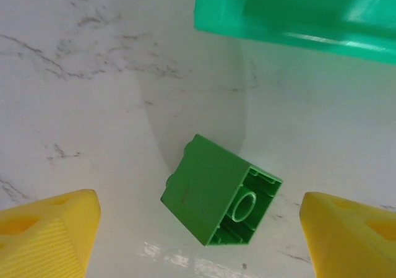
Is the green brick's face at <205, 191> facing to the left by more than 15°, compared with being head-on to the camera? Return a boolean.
true
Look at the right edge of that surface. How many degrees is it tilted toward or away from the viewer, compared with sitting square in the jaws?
toward the viewer by 36°
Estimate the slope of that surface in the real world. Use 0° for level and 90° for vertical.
45°
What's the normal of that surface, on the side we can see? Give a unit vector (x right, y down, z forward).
(-0.59, -0.31, -0.74)
